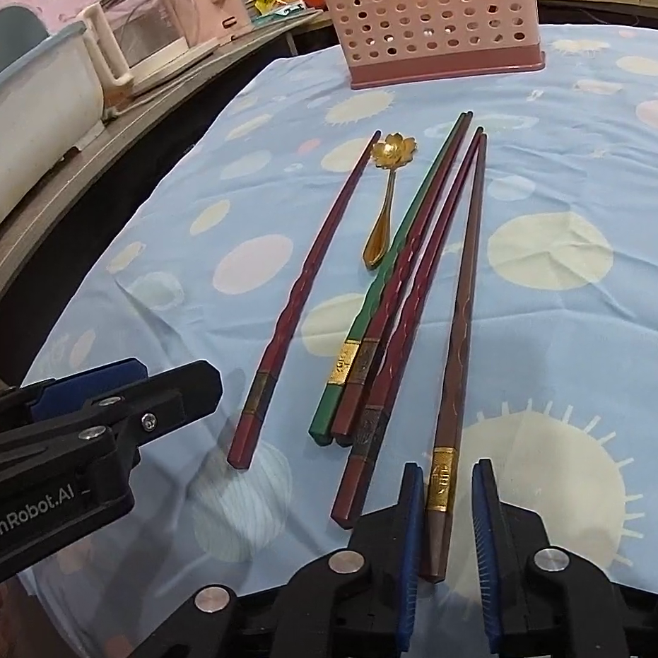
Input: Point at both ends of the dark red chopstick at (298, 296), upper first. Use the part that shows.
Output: (379, 131) and (236, 469)
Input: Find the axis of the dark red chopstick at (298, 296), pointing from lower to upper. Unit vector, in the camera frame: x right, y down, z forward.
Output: [0.26, -0.78, 0.57]
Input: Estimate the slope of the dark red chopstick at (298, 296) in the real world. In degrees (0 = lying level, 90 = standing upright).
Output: 1 degree
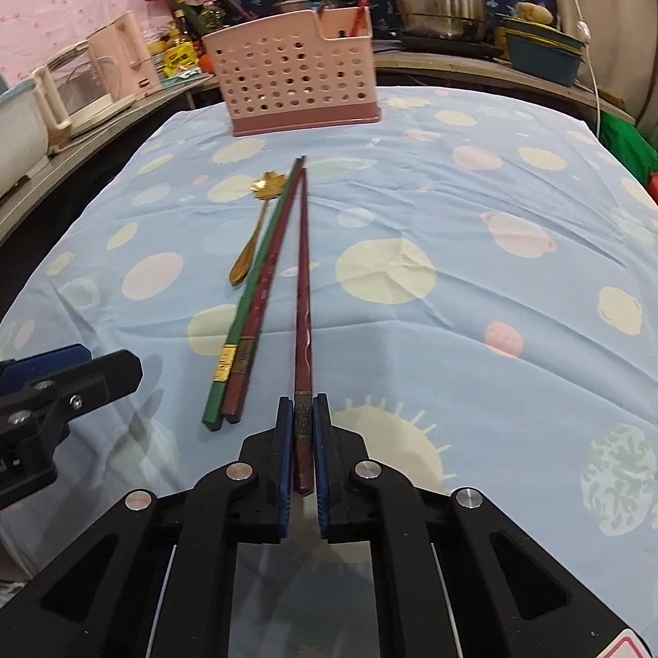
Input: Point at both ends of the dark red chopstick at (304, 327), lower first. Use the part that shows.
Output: (304, 496) and (304, 157)
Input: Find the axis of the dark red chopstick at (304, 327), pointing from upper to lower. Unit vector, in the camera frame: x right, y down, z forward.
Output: [0.05, 0.78, -0.62]
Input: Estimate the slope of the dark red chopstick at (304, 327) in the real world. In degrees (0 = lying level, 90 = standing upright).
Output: 2 degrees
